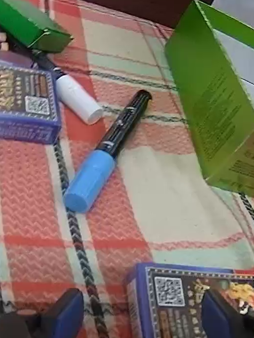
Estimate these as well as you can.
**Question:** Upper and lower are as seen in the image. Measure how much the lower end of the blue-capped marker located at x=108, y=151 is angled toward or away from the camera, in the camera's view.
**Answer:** 52 degrees toward

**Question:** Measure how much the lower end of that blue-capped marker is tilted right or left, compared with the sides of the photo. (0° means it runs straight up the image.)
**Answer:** 31 degrees left

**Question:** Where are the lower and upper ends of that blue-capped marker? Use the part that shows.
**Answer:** x=71, y=212 and x=145, y=90

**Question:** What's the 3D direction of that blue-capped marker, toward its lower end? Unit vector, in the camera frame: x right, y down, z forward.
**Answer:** x=-0.30, y=0.59, z=-0.75

